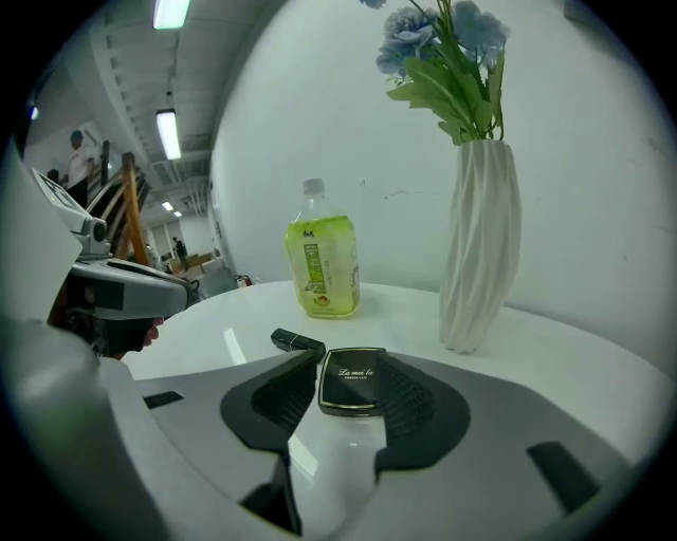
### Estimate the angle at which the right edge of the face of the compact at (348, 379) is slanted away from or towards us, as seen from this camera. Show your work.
Normal (right, down, forward): (-0.12, -0.92, -0.38)
Result: 6 deg towards us.

